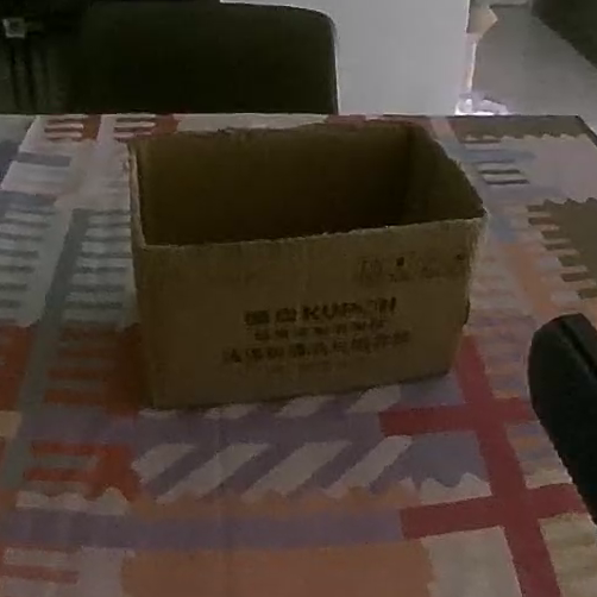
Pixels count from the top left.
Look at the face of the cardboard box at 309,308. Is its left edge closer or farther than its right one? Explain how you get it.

Normal (right, down, forward): [0.20, 0.65, -0.73]
Result: Closer

